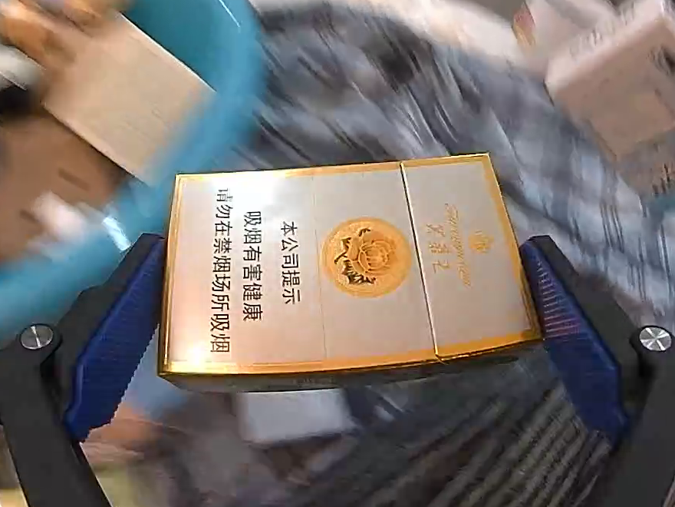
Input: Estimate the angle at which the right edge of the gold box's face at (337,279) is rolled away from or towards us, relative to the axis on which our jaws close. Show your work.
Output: Normal (right, down, forward): [0.00, -0.35, -0.94]
Line between the fingertips: [1.00, 0.00, 0.00]
Result: 0°
